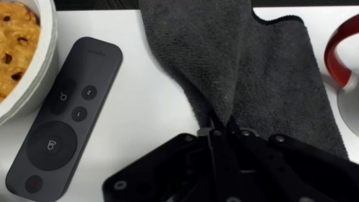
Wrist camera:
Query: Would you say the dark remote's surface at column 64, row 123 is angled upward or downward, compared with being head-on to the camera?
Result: up
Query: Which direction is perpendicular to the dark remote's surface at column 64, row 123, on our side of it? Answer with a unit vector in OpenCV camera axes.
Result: [0.01, -0.25, -0.97]
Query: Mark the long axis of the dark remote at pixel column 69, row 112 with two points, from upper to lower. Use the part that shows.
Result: column 104, row 39 and column 28, row 200
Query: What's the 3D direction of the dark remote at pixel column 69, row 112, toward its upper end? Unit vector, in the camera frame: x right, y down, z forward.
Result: [0.31, -0.92, 0.24]
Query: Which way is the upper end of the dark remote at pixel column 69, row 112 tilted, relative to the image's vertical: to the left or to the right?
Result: right
